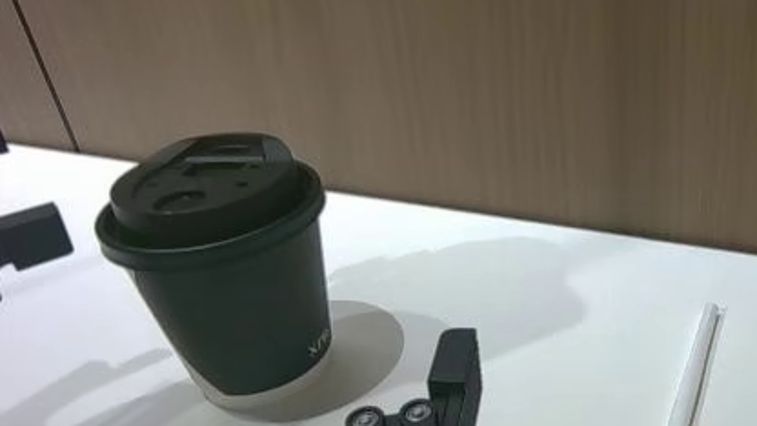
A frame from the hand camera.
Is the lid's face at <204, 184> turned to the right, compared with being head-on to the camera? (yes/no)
no
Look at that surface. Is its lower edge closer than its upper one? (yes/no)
yes
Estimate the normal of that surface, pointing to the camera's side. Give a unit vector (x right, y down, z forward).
[-0.16, -0.84, -0.52]
